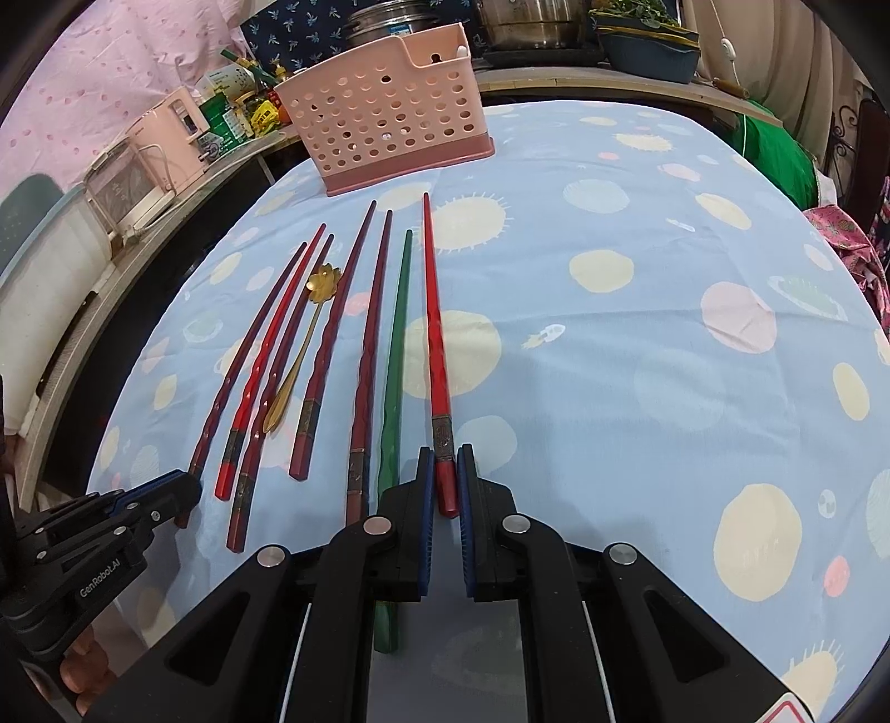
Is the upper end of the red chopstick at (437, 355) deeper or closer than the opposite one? deeper
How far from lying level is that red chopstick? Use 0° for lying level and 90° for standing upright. 0°
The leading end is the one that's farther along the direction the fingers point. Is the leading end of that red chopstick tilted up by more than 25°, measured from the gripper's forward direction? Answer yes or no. yes
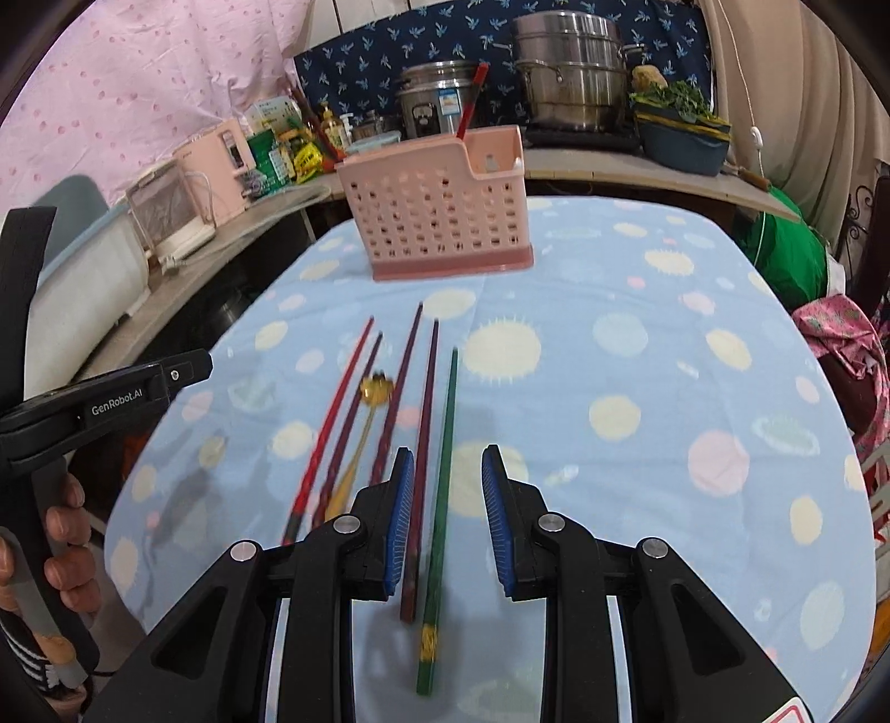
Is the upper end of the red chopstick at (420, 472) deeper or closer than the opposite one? deeper
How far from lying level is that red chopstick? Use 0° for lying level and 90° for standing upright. 0°
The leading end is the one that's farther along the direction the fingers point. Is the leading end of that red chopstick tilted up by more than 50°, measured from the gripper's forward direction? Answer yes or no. no
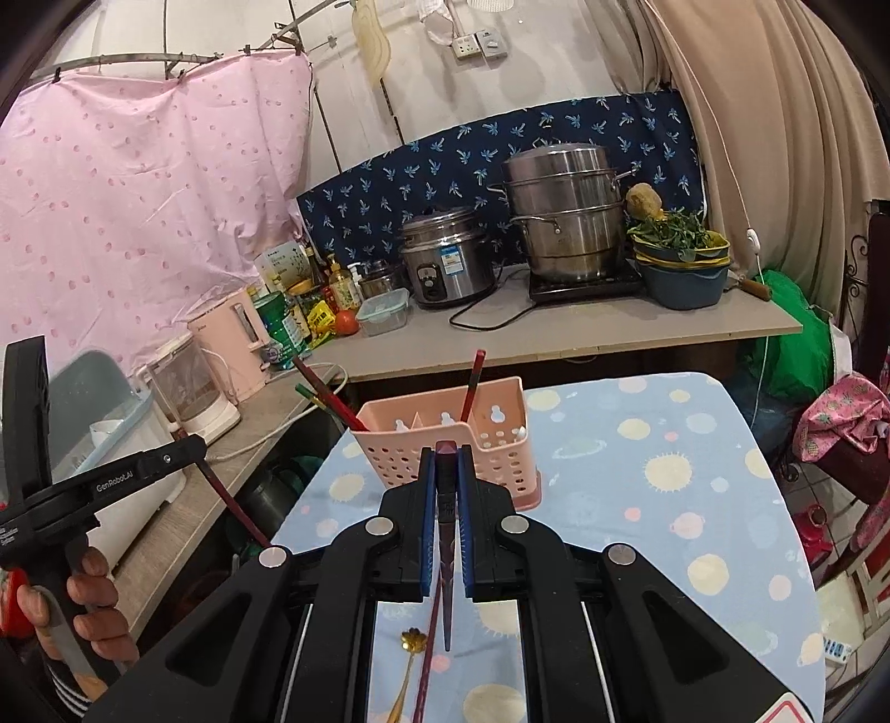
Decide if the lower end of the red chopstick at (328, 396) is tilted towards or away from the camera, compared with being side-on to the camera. away from the camera
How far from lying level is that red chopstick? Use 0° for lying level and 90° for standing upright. 75°
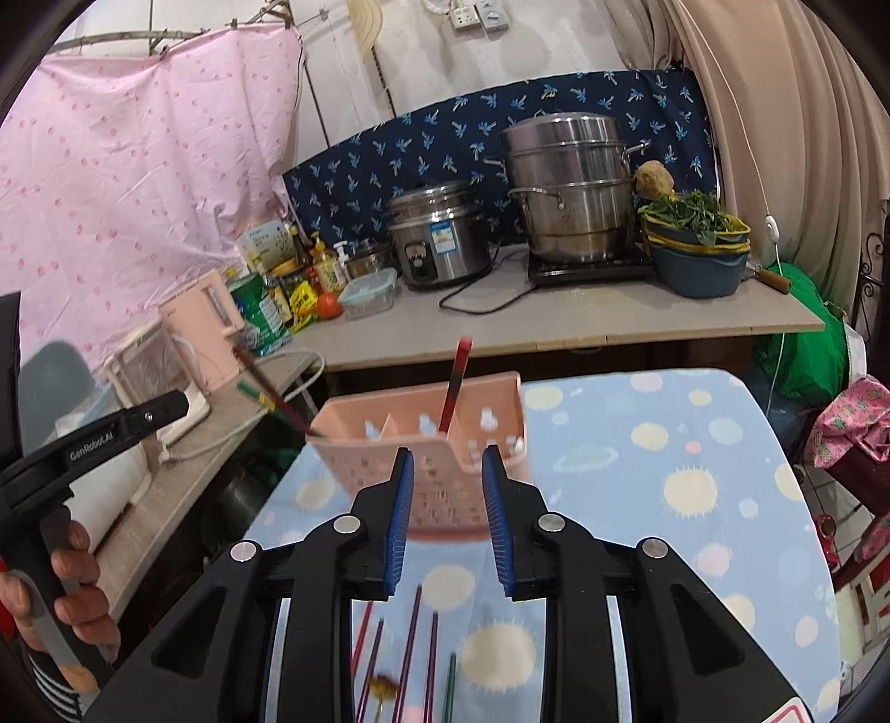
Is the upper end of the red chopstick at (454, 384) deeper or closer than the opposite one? closer
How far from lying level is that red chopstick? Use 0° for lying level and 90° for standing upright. 63°
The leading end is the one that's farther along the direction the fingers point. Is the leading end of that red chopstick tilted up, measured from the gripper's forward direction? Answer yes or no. no
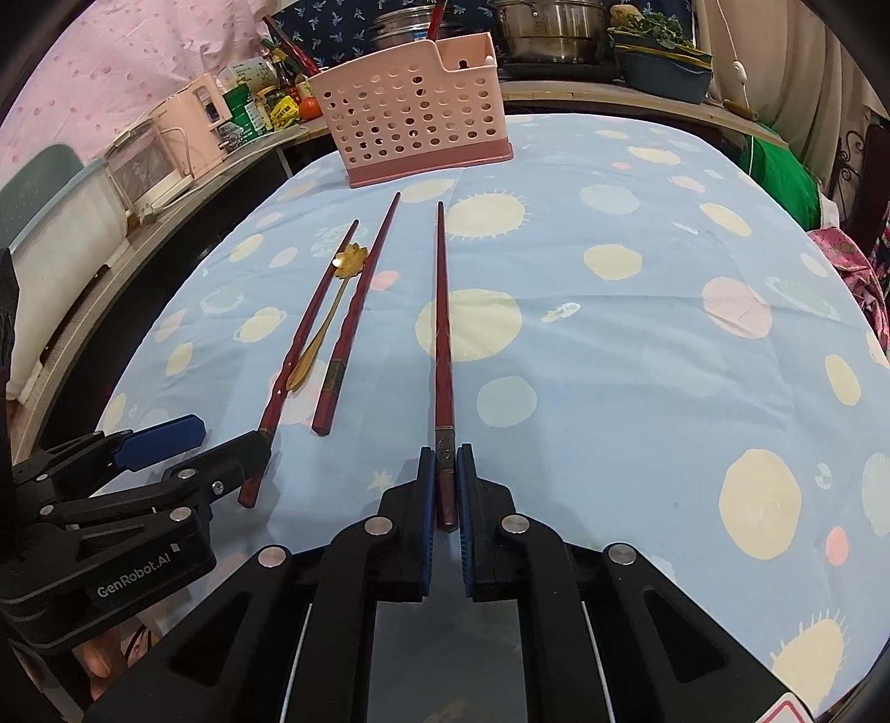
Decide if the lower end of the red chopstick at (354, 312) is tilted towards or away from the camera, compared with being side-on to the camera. towards the camera
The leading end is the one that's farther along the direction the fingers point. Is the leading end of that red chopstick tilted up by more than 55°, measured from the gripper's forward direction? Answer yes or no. no
